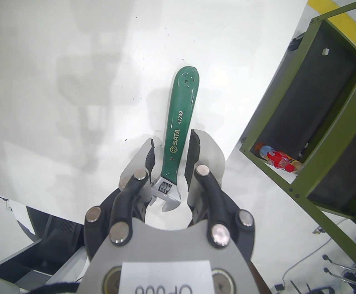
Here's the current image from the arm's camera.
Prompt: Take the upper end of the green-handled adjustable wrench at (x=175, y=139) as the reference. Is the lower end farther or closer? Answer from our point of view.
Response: Farther

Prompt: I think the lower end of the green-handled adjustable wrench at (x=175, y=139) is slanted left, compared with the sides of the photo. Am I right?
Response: Yes

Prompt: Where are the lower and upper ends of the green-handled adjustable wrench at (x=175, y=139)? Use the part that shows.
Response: (x=161, y=211) and (x=189, y=66)

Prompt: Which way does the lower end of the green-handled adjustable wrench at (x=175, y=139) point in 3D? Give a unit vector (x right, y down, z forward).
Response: (-0.19, 0.89, 0.41)

